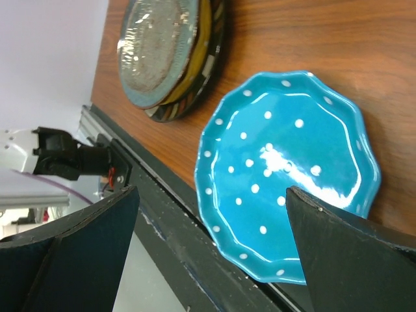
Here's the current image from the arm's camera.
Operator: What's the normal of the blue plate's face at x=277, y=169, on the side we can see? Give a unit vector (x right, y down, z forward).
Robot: [-0.76, -0.06, -0.65]
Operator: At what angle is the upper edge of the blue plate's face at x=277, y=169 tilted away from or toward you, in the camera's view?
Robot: 1° away
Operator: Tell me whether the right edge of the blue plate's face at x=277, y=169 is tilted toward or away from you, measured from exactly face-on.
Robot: Toward
